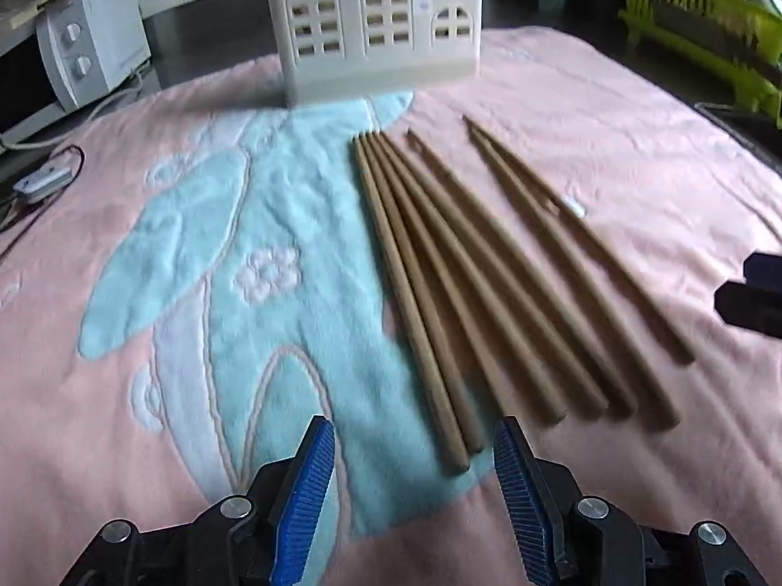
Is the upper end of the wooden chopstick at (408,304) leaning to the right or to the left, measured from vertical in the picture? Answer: To the left
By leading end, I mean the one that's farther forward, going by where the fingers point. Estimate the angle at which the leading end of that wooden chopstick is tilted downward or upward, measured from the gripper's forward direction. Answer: 36 degrees upward
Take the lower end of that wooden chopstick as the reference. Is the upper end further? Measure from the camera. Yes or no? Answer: Yes
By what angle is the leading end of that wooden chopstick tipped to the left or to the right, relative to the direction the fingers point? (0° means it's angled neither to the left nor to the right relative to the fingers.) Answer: 17 degrees to the left
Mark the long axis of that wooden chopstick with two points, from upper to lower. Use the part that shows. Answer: (354,137) and (461,471)
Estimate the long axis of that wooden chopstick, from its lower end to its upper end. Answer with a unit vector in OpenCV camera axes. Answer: [-0.21, -0.72, 0.66]
